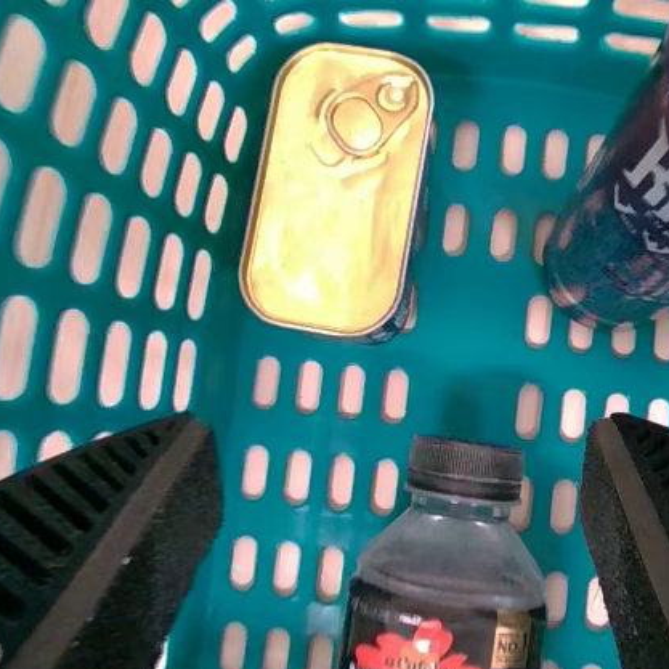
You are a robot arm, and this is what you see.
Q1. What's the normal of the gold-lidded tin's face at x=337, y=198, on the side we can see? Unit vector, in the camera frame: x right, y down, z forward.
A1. [-0.15, -0.14, -0.98]

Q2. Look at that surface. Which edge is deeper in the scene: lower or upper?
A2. Upper

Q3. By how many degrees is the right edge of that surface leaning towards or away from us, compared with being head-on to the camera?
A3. 8 degrees towards

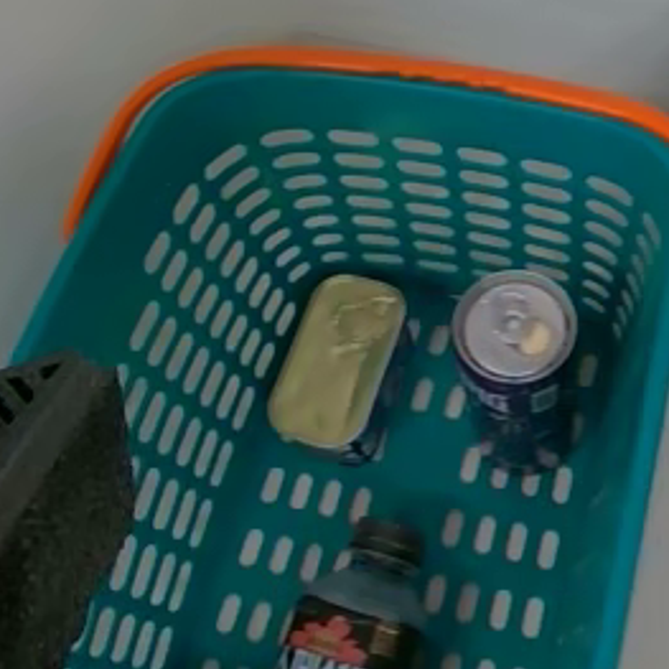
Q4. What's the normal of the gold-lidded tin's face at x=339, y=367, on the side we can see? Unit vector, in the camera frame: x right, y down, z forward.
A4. [-0.19, -0.40, -0.90]

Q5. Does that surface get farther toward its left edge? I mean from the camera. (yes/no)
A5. Yes

